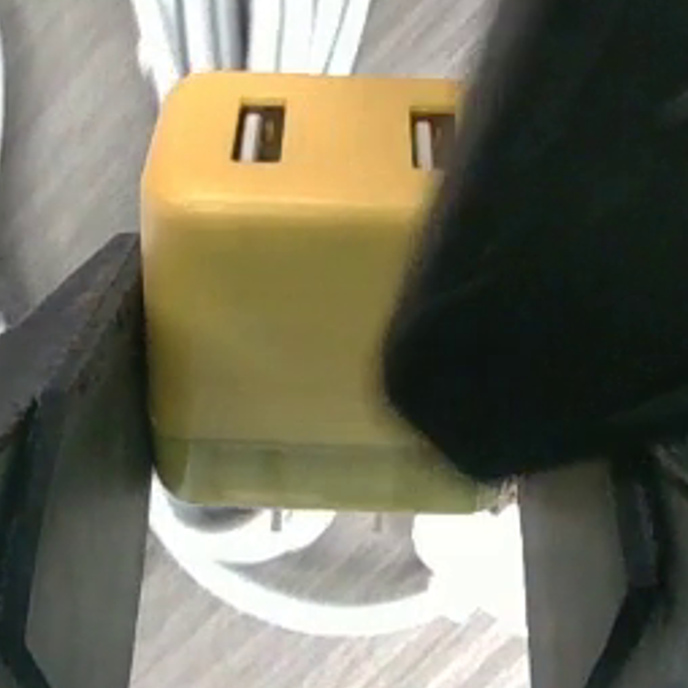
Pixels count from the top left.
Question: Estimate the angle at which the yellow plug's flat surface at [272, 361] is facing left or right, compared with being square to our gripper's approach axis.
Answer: 1 degree left

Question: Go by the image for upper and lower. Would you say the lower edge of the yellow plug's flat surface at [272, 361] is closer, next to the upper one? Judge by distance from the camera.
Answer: No

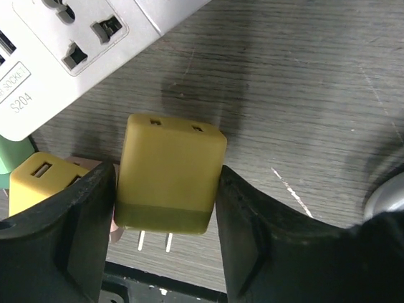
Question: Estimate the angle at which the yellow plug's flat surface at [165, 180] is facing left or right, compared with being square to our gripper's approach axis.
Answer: 5 degrees right

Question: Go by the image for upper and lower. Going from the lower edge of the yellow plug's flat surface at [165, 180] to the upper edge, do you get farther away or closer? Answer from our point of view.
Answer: Closer

